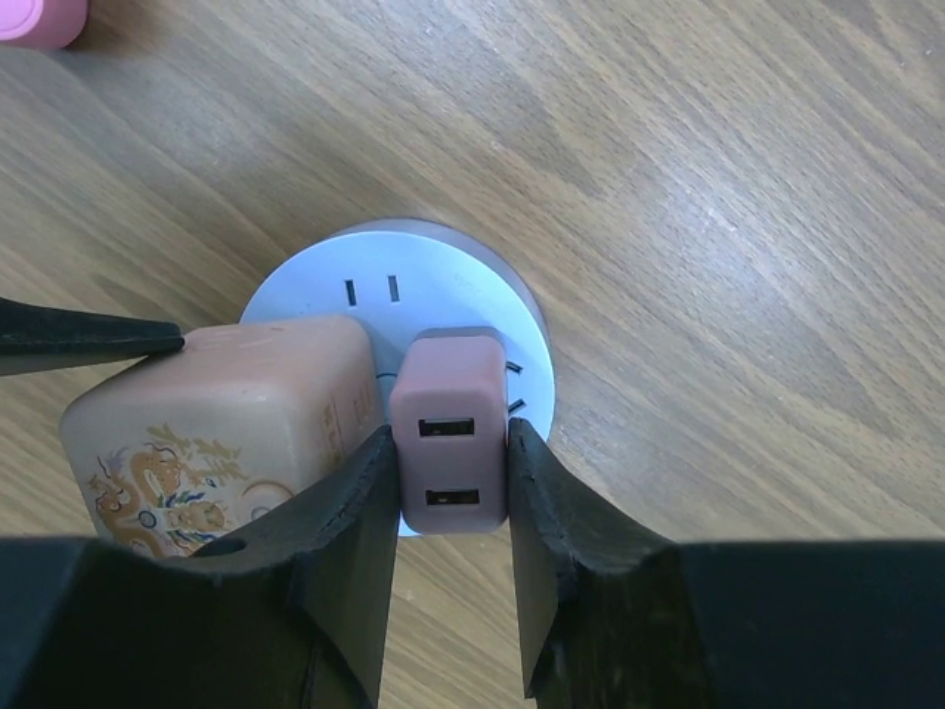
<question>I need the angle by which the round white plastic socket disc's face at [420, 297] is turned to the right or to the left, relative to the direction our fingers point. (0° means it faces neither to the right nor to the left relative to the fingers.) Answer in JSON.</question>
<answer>{"direction": "left", "degrees": 4}</answer>
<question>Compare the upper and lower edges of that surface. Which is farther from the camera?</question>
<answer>lower</answer>
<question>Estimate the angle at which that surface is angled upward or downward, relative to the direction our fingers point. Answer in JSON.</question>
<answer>{"direction": "up", "degrees": 33}</answer>
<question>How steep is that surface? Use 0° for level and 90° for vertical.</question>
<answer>6°</answer>
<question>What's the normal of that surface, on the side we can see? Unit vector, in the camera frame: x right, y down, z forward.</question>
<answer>[-0.06, 0.29, -0.95]</answer>
